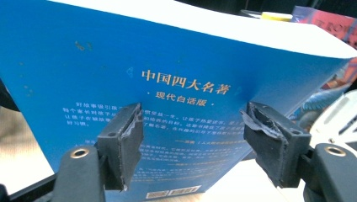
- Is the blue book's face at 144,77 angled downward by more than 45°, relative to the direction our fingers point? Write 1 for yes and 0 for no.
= 0
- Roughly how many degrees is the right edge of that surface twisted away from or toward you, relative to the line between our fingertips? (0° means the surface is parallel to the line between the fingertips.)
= 3° away from me.
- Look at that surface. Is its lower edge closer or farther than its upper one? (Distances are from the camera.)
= Farther.
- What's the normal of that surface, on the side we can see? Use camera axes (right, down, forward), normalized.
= [0.05, 0.67, -0.74]
